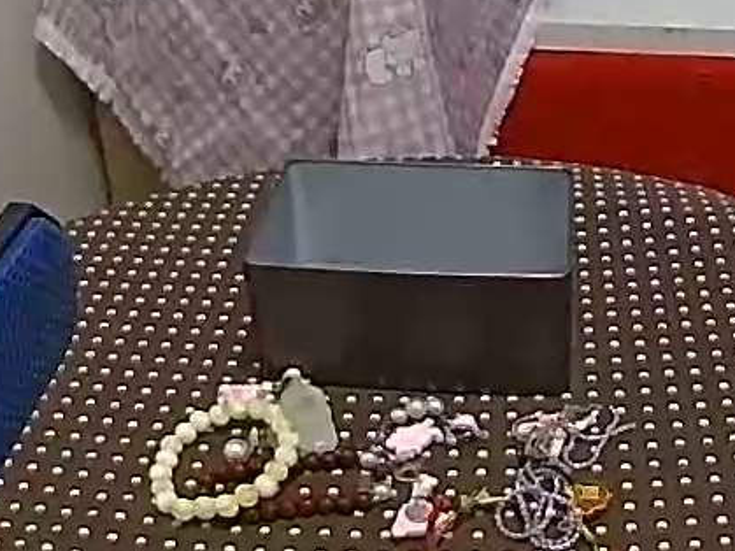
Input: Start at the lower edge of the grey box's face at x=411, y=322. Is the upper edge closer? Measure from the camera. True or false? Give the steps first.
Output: Normal (right, down, forward): [-0.17, 0.57, -0.80]
Result: True
